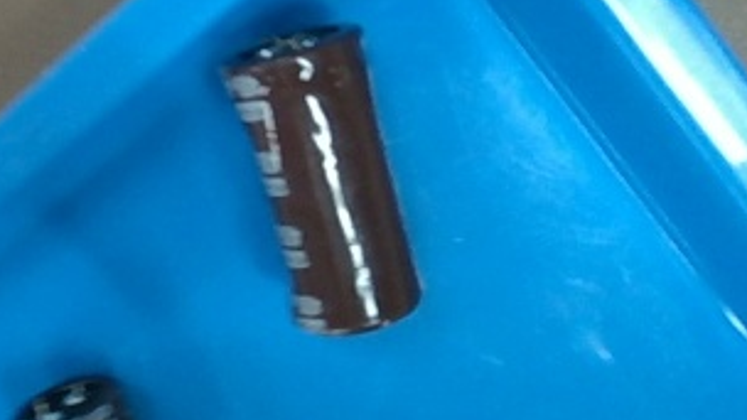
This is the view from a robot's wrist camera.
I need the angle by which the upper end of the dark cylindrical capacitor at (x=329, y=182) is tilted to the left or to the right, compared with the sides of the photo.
16° to the left
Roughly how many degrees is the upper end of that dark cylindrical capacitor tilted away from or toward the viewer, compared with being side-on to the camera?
14° toward the viewer
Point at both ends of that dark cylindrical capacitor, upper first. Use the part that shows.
(x=287, y=36) and (x=370, y=329)
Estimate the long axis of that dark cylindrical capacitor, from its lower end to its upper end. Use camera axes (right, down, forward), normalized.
[-0.25, -0.93, -0.28]
